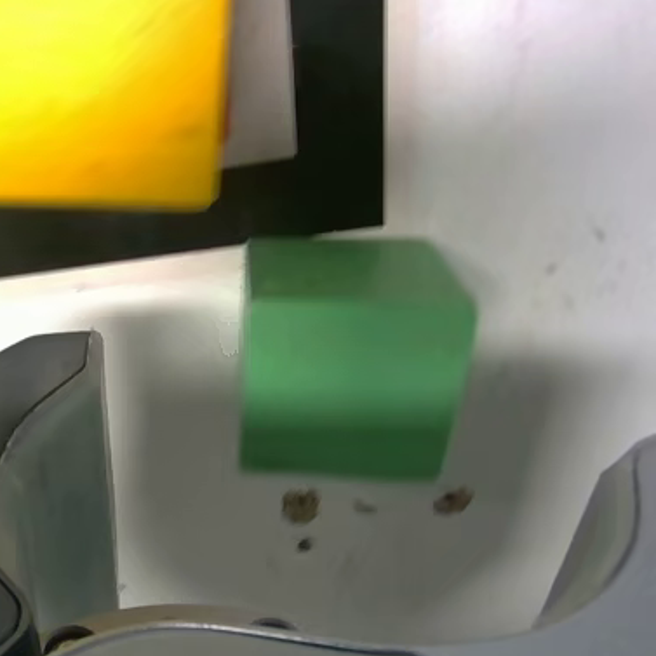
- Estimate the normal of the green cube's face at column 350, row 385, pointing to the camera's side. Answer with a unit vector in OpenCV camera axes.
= x=0.11, y=0.37, z=-0.92
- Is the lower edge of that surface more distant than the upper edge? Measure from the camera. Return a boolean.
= True
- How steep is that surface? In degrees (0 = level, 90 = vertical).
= 2 degrees.
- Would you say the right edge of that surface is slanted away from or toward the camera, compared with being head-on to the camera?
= Away.
